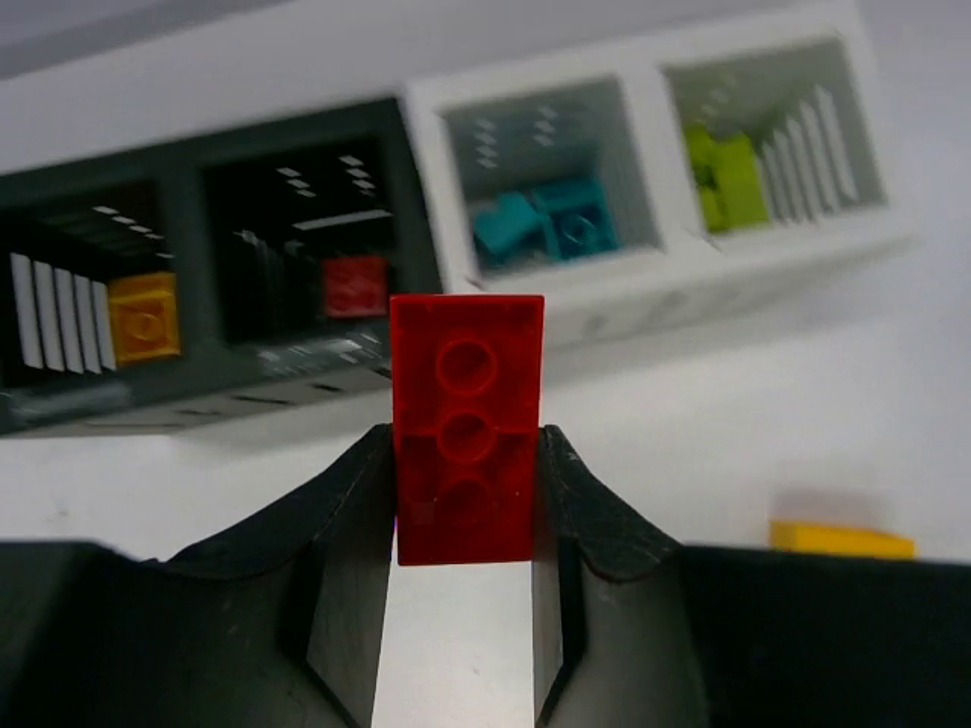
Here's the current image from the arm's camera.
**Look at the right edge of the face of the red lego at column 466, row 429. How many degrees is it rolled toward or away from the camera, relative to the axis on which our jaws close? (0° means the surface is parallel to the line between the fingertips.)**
3 degrees away

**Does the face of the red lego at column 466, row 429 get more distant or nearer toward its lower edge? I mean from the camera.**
more distant

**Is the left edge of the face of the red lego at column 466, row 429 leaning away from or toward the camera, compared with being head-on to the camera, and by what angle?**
1 degree toward

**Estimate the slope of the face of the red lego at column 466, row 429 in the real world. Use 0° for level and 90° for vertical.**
17 degrees

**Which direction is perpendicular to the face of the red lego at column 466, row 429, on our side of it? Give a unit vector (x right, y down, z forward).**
(0.05, 0.18, -0.98)

